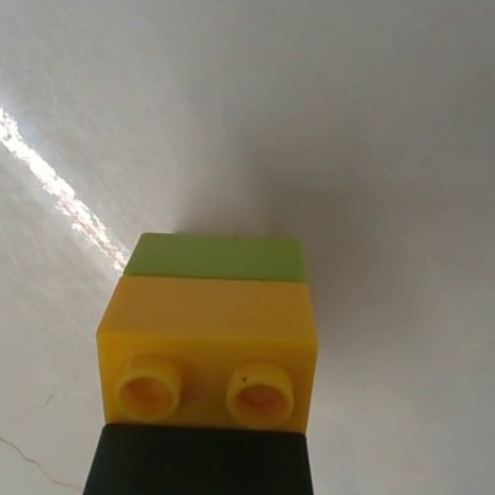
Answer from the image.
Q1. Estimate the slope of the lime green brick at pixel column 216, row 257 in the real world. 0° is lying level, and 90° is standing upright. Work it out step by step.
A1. Ends: right column 308, row 260; left column 125, row 254
Axis, left to right (right, down, forward): (1.00, 0.04, 0.06)
Up: (-0.03, 0.39, -0.92)
Result: 4°

